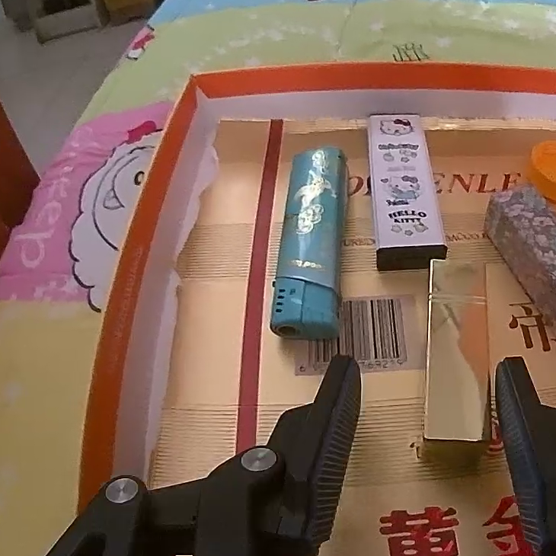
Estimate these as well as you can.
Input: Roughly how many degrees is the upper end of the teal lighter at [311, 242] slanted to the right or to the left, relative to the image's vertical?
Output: 7 degrees to the right
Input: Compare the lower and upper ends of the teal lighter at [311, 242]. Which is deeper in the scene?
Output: the upper end
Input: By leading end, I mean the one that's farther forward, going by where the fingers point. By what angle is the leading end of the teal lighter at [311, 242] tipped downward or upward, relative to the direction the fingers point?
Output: 37 degrees upward
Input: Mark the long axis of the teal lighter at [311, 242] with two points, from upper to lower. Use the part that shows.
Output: [324, 145] and [302, 340]
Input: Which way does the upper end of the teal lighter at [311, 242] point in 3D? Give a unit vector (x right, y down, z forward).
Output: (0.13, -0.83, 0.54)
